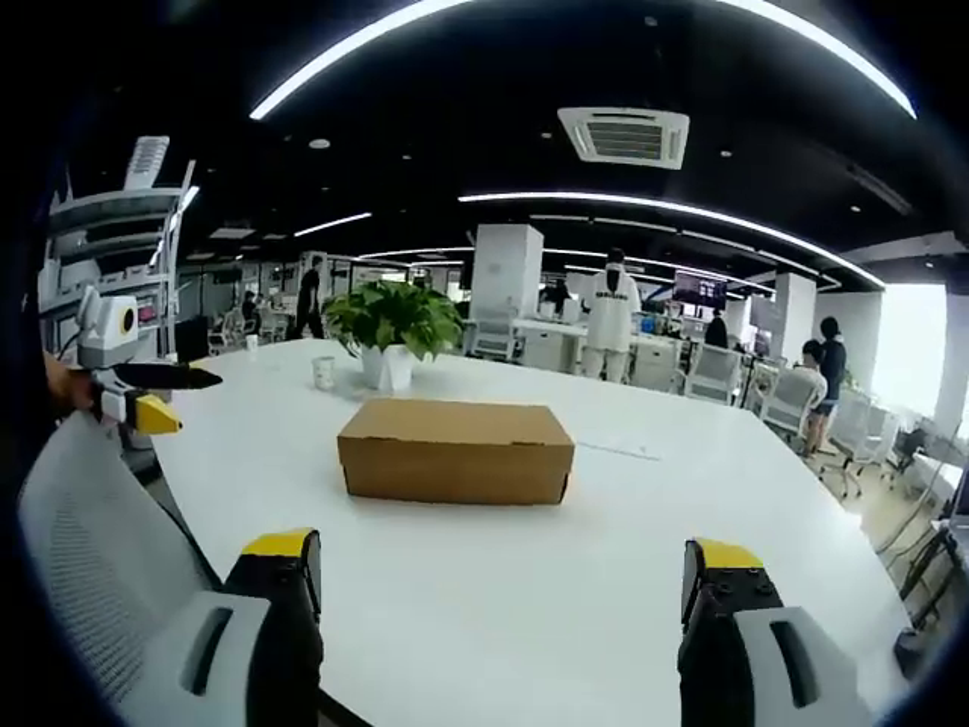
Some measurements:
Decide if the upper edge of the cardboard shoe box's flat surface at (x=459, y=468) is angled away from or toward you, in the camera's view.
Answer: Toward me
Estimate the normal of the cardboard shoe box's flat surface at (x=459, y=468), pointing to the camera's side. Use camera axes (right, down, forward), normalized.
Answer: [0.04, 0.22, -0.97]
